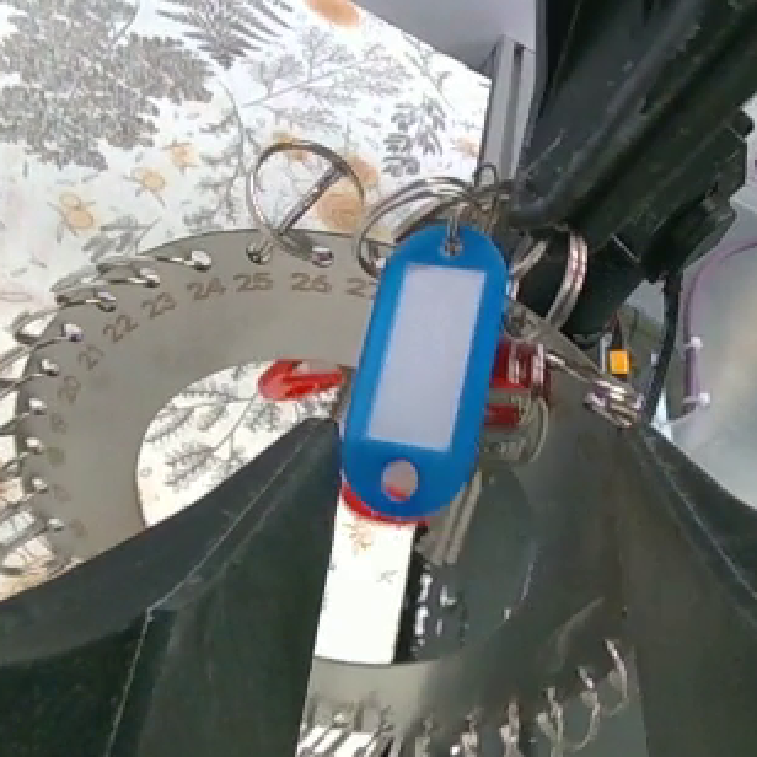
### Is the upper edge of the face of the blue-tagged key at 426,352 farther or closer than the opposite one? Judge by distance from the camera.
farther

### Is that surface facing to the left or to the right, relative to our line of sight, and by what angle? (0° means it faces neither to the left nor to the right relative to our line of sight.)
left by 11°

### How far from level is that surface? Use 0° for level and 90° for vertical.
47°

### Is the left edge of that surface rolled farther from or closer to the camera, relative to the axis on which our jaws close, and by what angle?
farther by 7°

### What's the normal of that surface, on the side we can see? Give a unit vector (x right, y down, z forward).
(-0.24, -0.24, -0.94)

